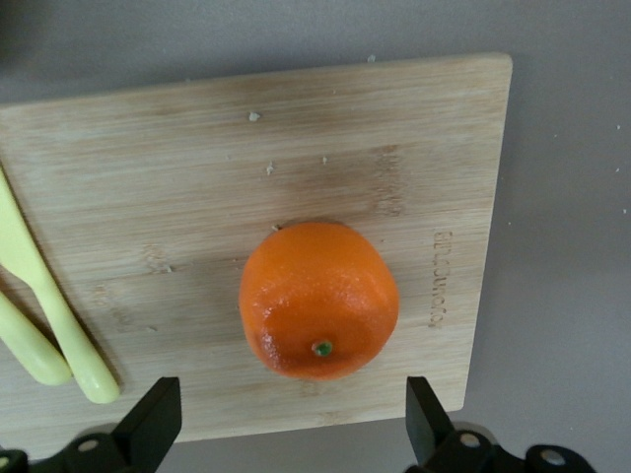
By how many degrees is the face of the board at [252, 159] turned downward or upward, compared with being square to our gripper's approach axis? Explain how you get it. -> Normal (right, down, forward): (0.05, 0.48, -0.87)
Fingers: (0.01, -0.08, 1.00)
Result: downward by 25°
